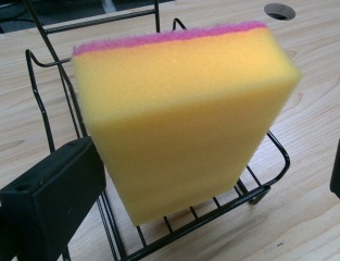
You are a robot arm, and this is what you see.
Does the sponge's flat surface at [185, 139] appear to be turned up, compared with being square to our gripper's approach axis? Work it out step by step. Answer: Normal (right, down, forward): (0.28, 0.78, -0.56)
Fingers: (0.09, -0.30, 0.95)
Result: No
